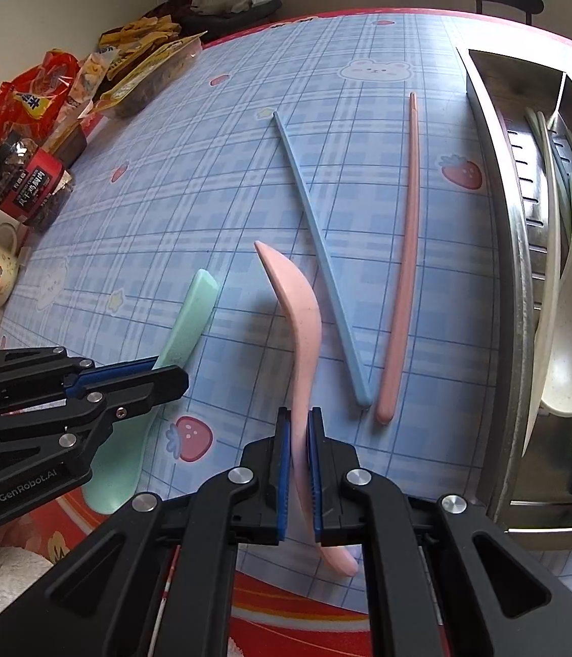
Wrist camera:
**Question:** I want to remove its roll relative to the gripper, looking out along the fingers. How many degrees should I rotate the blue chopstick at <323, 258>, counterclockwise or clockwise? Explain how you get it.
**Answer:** Ends: upper <275, 111>; lower <364, 408>
Axis, lower to upper (right, down, forward): (-0.19, -0.91, 0.37)
Fingers: (0.03, -0.23, 0.97)
Result: Turn it 14° clockwise

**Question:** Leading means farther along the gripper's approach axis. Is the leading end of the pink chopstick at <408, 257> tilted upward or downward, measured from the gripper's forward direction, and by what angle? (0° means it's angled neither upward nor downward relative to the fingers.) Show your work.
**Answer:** Ends: upper <413, 92>; lower <382, 423>
Axis, lower to upper (right, down, forward): (0.24, -0.94, 0.23)
Fingers: (0.03, -0.23, 0.97)
Result: 62° upward

